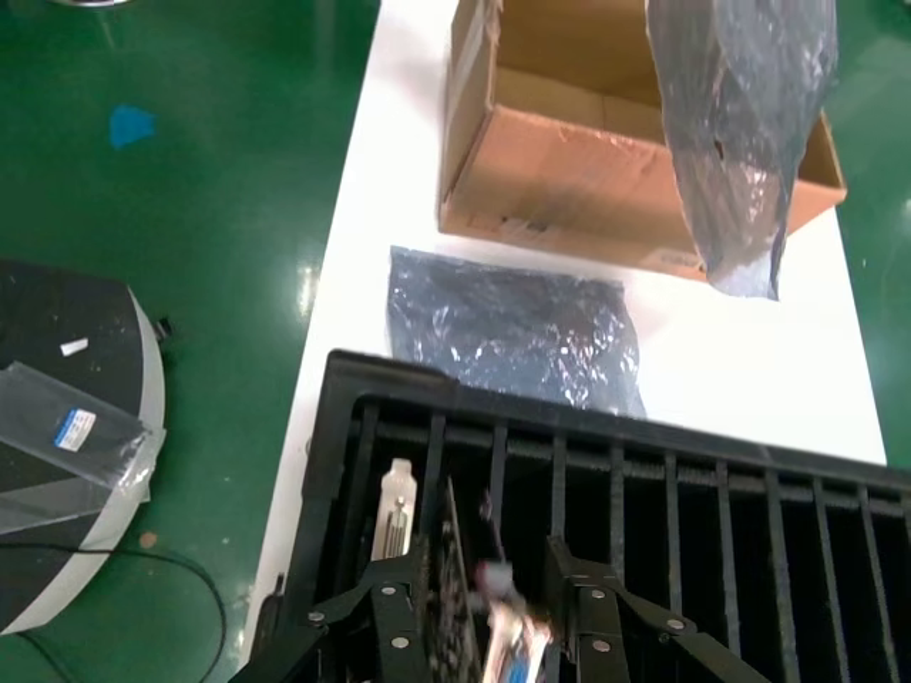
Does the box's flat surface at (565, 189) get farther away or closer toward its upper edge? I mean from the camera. Closer.
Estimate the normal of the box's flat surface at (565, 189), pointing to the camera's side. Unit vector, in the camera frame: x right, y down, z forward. (-0.05, 0.93, -0.36)
